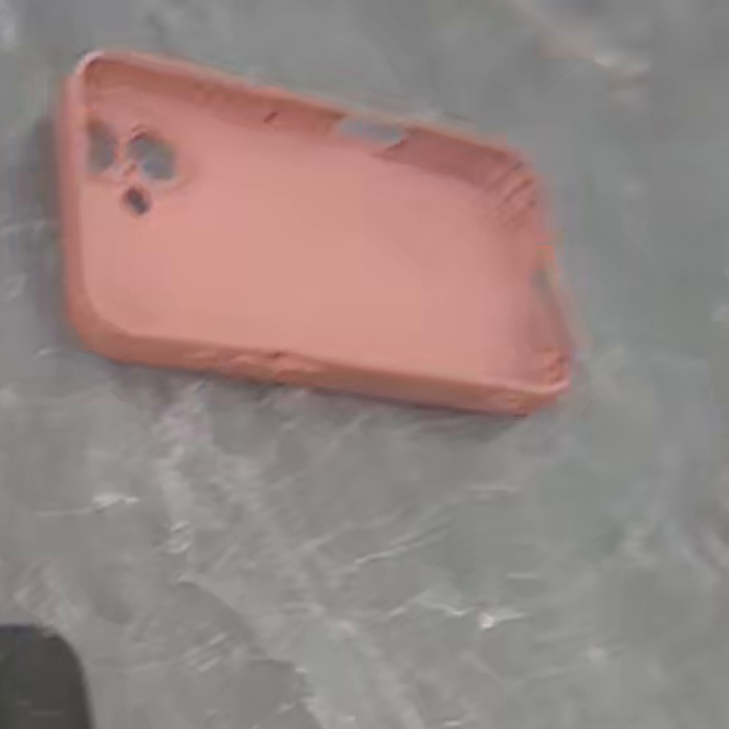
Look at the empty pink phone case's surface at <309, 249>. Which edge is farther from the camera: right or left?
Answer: right
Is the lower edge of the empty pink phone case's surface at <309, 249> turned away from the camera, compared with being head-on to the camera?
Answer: no
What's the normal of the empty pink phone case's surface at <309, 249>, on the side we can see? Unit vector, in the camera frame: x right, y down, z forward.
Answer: (0.64, -0.53, -0.56)
